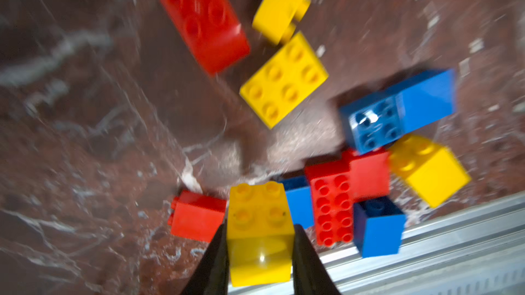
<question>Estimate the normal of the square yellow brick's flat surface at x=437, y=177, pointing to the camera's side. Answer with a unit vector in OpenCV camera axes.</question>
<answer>(0.06, 0.39, -0.92)</answer>
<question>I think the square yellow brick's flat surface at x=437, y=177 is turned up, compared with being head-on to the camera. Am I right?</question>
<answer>No.</answer>
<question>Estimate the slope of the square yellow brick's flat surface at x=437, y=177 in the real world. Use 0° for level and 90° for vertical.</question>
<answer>1°.</answer>
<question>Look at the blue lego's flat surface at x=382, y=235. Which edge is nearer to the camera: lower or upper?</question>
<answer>Upper.</answer>
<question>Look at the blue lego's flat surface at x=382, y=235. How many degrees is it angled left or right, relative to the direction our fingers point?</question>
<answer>Right by 2°.</answer>
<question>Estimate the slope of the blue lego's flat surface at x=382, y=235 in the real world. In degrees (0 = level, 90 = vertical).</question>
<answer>1°.</answer>
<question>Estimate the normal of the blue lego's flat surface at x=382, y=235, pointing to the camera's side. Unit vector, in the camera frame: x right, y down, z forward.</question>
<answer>(0.05, 0.39, -0.92)</answer>
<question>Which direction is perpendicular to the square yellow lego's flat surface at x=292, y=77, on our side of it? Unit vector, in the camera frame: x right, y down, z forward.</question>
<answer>(0.05, 0.40, -0.92)</answer>
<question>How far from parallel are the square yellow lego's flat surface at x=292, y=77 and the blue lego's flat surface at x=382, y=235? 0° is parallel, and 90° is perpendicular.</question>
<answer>0°.</answer>
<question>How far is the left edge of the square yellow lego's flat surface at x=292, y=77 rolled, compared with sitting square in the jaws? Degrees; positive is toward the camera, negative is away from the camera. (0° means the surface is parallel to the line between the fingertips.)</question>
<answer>2</answer>
